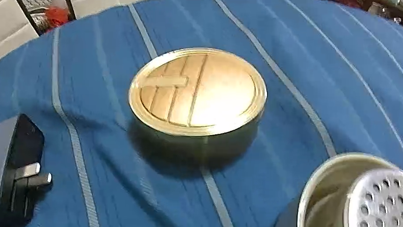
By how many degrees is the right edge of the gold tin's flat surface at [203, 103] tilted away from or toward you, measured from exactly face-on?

1 degree toward

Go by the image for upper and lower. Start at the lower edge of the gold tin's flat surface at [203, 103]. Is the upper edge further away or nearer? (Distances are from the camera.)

Further away

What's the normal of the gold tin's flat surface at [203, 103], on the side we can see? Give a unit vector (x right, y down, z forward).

(-0.02, -0.63, -0.77)

